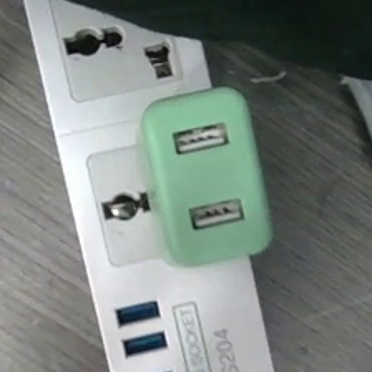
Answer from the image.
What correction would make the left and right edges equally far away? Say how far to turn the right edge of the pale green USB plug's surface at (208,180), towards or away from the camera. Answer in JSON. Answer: {"turn": "towards", "degrees": 2}
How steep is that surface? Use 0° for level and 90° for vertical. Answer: 5 deg
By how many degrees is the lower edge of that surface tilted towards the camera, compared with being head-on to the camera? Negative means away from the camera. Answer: 5
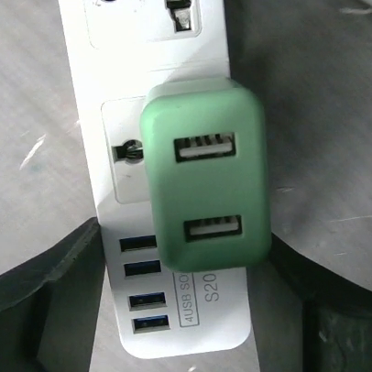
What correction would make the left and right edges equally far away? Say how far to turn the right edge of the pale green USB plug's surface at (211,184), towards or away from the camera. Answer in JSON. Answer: {"turn": "towards", "degrees": 5}
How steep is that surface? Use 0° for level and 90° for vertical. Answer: 2 deg
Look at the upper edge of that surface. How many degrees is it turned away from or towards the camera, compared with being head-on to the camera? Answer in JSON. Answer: {"direction": "towards", "degrees": 17}
